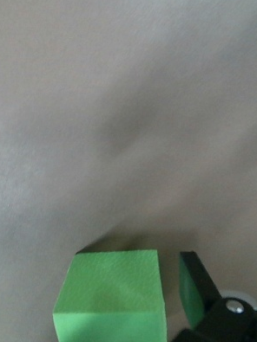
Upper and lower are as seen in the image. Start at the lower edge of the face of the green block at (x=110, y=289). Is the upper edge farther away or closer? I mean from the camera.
farther away
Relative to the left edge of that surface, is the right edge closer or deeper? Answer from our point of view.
closer
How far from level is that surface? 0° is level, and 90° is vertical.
89 degrees
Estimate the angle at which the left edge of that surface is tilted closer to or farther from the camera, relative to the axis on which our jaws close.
farther by 7 degrees
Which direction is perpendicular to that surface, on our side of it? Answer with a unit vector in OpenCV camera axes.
[-0.11, -0.93, -0.35]
